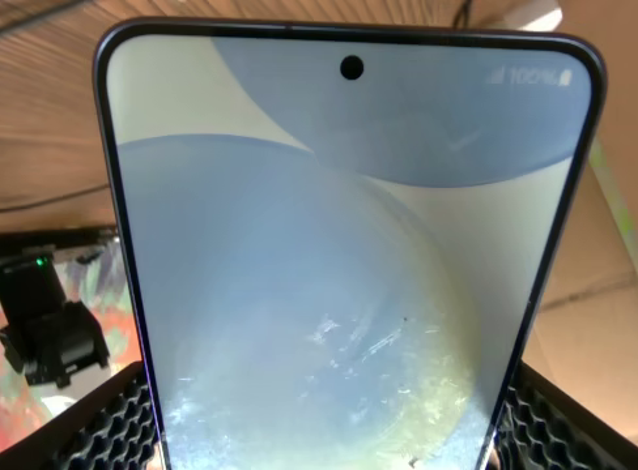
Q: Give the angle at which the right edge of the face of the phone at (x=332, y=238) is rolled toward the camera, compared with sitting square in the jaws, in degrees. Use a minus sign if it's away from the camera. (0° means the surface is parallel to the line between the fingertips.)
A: 2
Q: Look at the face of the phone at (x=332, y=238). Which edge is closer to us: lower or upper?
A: The upper edge.
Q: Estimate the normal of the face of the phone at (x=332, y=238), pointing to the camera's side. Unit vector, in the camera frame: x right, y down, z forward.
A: (-0.03, 0.42, -0.91)
